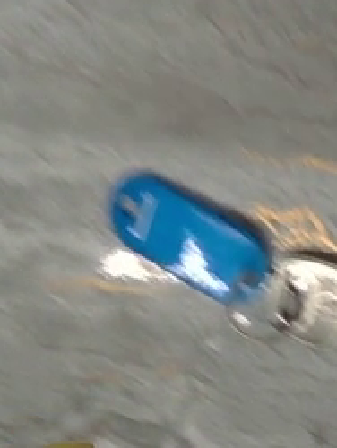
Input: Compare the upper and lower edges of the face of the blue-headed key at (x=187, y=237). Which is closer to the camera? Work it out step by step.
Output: Normal (right, down, forward): x=-0.47, y=0.22, z=-0.86
Result: Upper.
